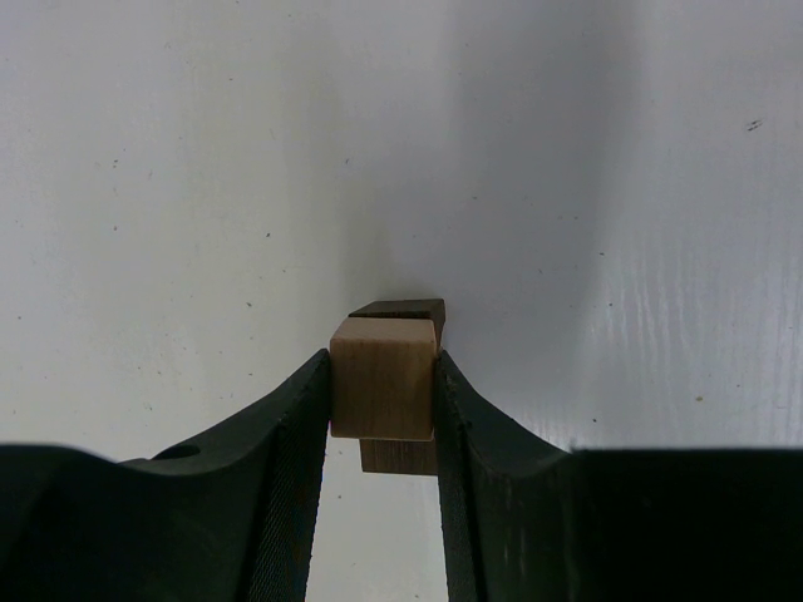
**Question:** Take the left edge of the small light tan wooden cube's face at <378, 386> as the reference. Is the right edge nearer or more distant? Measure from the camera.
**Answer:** nearer

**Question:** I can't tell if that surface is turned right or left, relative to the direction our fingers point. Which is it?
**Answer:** left

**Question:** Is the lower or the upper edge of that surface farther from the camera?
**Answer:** lower

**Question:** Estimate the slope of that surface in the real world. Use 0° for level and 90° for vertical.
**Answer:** 8 degrees

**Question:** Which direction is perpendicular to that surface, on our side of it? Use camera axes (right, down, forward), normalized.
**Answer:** (-0.12, 0.13, -0.98)

